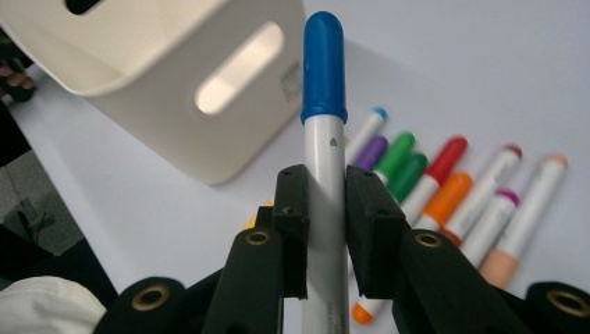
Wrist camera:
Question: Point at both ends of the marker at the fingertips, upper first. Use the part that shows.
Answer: (322,12) and (329,333)

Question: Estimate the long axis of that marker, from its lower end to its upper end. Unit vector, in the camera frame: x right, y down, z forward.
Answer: (0.01, -0.97, 0.26)

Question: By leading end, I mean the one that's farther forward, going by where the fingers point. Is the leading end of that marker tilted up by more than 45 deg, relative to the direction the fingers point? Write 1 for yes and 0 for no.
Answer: 1

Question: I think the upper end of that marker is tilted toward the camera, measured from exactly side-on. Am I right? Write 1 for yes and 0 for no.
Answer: 0

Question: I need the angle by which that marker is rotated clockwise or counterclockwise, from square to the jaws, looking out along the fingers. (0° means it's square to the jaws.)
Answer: 0 deg

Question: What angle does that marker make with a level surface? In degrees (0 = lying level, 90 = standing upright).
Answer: 12 deg

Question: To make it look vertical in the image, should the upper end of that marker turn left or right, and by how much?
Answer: turn it 1 deg right

